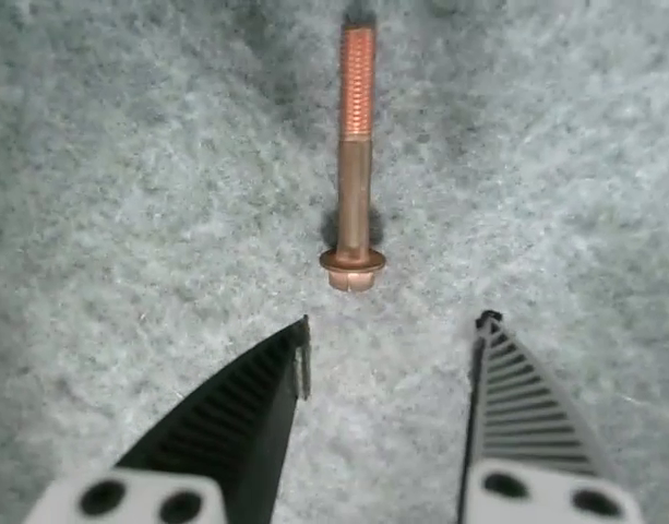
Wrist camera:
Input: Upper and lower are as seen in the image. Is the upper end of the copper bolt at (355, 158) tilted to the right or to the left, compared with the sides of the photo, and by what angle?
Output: 2° right
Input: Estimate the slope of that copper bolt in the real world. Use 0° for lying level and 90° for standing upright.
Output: 1°
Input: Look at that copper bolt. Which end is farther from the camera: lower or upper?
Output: lower
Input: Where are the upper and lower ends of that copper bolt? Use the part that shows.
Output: (360, 9) and (350, 291)
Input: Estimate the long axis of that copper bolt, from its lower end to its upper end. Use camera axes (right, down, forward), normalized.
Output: x=0.02, y=-0.92, z=-0.39
